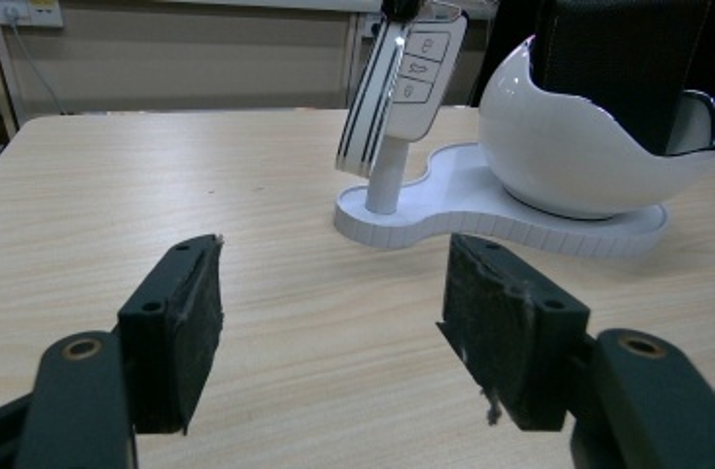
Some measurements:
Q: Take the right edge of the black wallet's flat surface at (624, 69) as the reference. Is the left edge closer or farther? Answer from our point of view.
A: closer
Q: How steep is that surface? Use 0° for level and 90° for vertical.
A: 82 degrees
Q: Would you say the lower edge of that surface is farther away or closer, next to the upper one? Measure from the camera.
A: farther away
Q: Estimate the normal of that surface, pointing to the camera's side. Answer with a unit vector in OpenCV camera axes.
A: [0.20, 0.40, -0.90]
